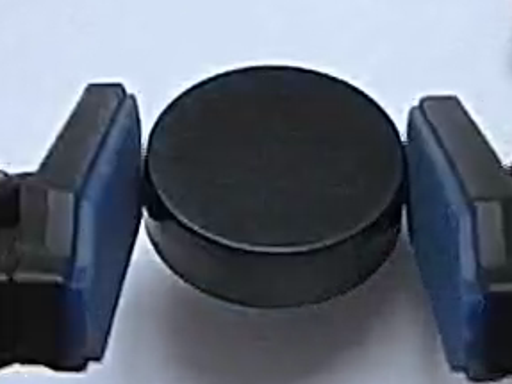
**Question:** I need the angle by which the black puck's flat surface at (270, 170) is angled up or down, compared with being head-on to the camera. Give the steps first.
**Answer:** Normal (right, down, forward): (-0.04, -0.56, -0.83)
Result: Up by 35 degrees

